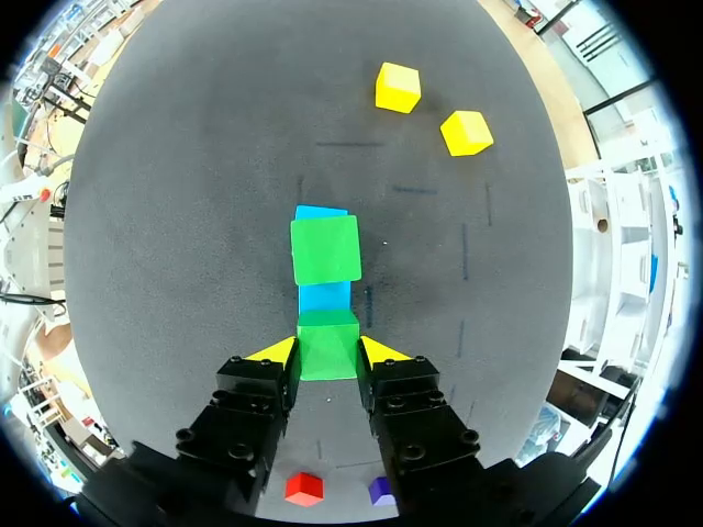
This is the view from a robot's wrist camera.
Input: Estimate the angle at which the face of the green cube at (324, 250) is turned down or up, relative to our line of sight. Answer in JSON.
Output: {"direction": "none", "degrees": 0}
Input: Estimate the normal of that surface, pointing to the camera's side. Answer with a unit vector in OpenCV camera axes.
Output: (0.13, 0.06, -0.99)
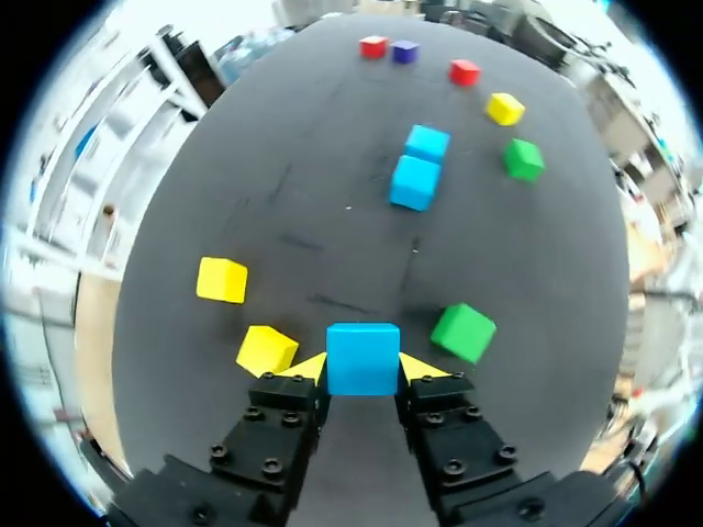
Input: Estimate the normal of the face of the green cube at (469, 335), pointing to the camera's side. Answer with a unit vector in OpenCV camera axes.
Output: (-0.10, -0.25, -0.96)
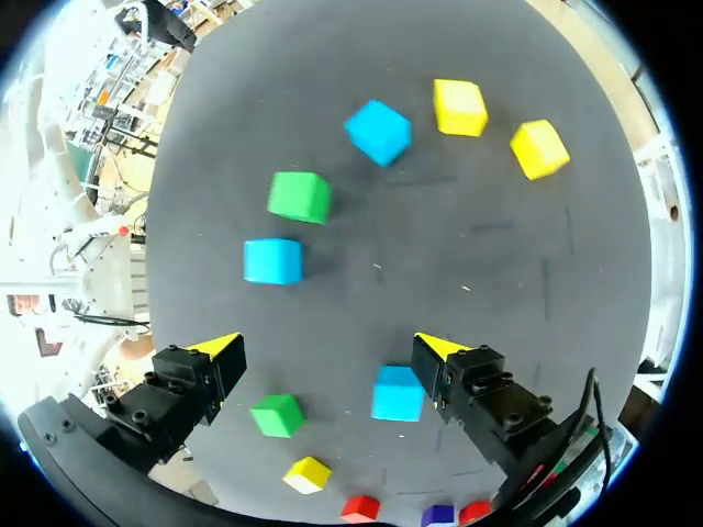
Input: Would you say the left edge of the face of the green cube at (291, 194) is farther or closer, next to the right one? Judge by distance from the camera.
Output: Farther
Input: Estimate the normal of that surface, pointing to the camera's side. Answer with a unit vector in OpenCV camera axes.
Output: (-0.26, 0.02, -0.97)
